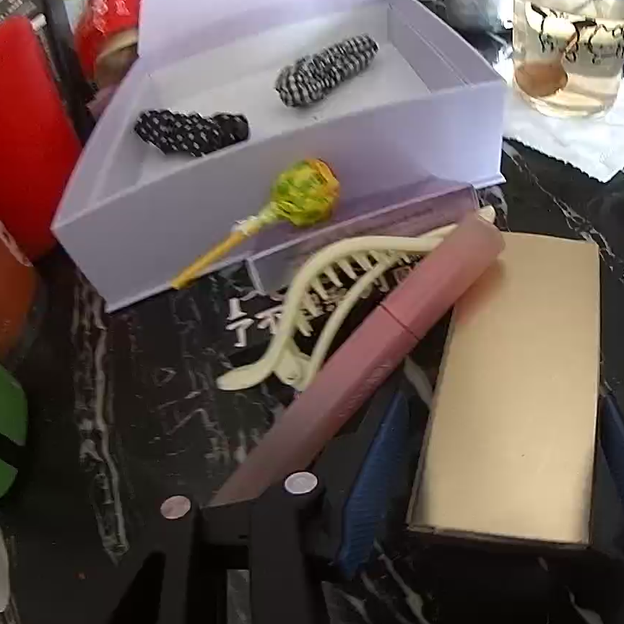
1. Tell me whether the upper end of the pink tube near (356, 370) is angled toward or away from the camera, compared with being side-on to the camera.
Toward the camera.
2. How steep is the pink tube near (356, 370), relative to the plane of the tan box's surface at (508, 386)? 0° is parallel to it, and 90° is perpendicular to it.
14 degrees.
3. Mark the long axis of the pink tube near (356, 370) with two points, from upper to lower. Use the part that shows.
(493, 227) and (226, 516)
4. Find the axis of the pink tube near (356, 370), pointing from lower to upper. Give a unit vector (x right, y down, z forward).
[0.69, -0.72, -0.10]
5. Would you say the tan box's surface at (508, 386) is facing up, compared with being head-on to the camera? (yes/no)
Yes.
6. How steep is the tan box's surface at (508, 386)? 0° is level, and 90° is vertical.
3 degrees.
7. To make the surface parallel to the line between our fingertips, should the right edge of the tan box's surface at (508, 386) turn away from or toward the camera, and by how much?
0 degrees.
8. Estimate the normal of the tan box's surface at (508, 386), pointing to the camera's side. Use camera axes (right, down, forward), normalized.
[-0.32, -0.54, -0.78]
